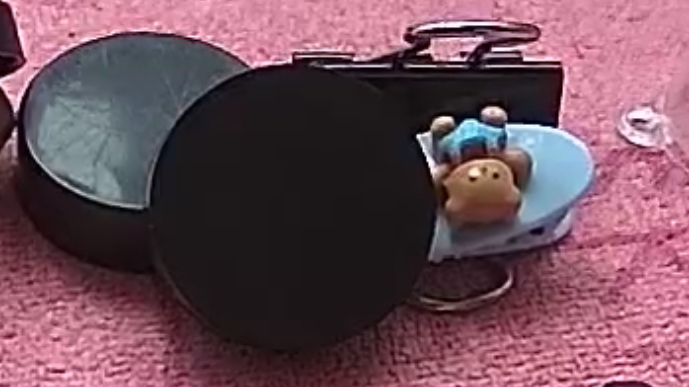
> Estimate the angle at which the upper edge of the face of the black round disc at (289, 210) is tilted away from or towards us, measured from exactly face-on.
0 degrees
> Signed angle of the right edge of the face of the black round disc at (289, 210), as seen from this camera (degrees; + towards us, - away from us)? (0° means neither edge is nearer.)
-10
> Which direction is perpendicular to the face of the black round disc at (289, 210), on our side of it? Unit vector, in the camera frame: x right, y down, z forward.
(0.22, 0.00, -0.98)
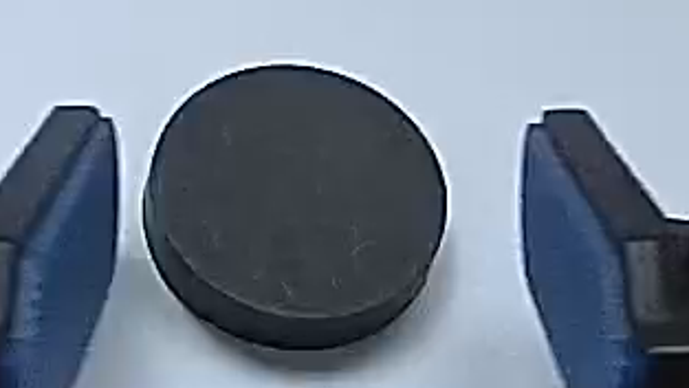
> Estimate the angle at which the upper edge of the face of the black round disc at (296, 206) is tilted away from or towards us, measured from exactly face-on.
28 degrees away
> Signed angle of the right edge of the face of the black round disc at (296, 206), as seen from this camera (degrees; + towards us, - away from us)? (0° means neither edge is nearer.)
-13
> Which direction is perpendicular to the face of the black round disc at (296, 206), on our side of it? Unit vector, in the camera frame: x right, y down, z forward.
(0.22, -0.48, -0.85)
